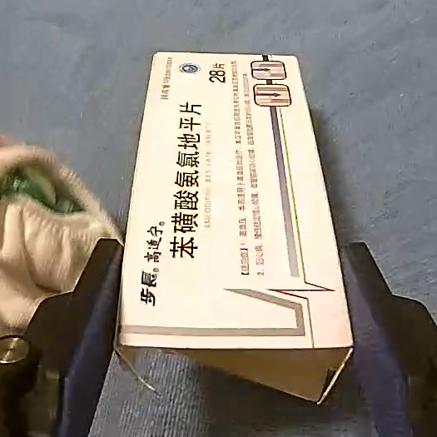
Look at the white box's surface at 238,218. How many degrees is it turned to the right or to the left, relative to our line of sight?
4° right

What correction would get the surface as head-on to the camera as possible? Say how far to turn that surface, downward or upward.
turn it 39° down

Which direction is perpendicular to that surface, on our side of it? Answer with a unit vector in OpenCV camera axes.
[0.02, -0.62, -0.78]

